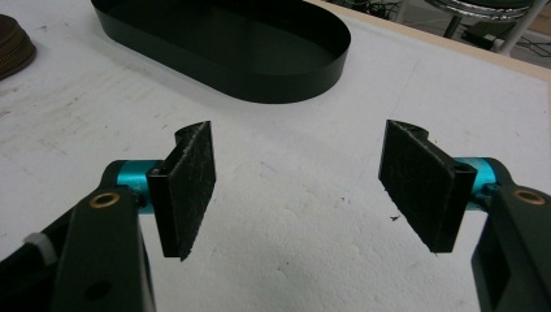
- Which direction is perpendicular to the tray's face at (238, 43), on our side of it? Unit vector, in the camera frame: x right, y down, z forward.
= x=0.05, y=-0.63, z=-0.77
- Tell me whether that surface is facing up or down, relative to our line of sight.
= Up.
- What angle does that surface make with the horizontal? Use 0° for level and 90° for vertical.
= 1°.
